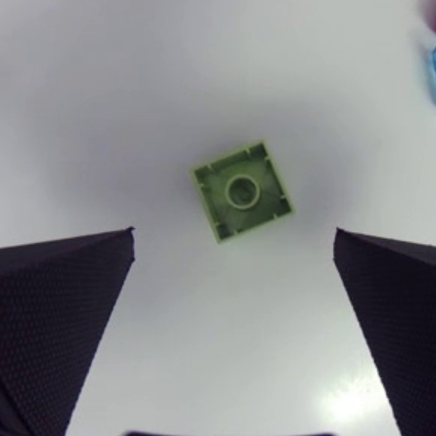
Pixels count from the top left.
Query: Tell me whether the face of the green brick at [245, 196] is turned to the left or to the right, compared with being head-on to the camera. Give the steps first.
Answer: Normal (right, down, forward): (-0.23, -0.03, -0.97)
Result: Left.
